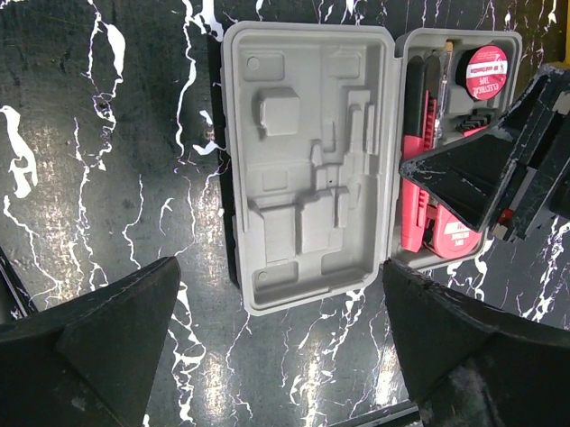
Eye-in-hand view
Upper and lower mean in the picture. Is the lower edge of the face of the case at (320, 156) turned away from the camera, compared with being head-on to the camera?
yes

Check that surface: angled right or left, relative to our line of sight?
right

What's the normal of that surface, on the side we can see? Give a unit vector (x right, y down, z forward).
x=0.33, y=0.27, z=-0.90

